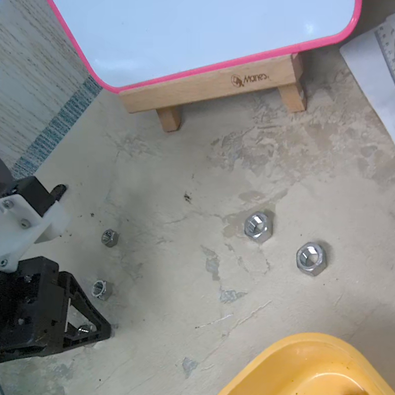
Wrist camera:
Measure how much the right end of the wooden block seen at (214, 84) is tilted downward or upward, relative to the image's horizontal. 11 degrees upward
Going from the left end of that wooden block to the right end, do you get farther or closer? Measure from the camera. Closer
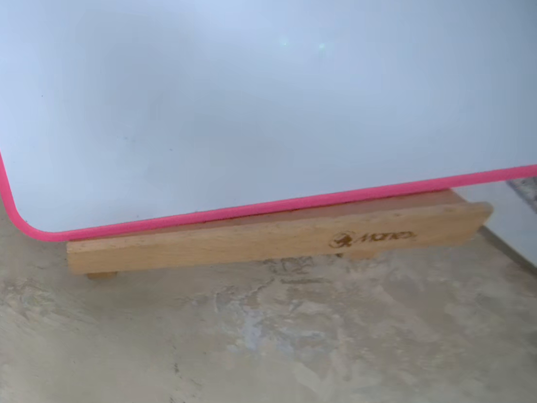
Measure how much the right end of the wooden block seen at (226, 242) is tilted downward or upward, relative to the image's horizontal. 6 degrees upward
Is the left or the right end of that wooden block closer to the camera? The left end
